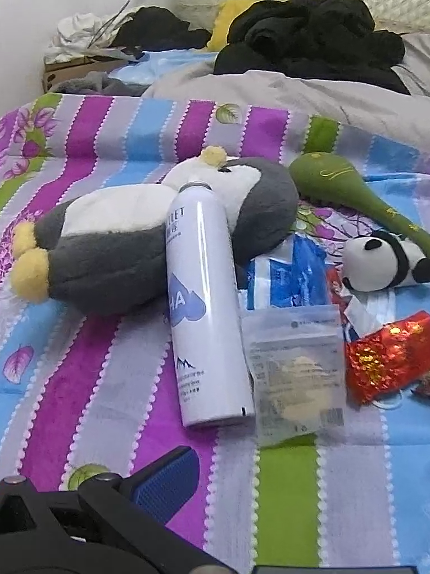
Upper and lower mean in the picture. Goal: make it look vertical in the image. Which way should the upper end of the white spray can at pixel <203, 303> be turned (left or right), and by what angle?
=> Turn it 6° right.
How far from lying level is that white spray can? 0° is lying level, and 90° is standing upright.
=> 22°.
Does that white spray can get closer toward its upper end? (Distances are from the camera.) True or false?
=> False.
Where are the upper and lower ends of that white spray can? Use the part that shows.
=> <194, 181> and <219, 424>
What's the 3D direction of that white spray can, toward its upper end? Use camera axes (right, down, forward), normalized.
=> x=-0.11, y=-0.90, z=0.42
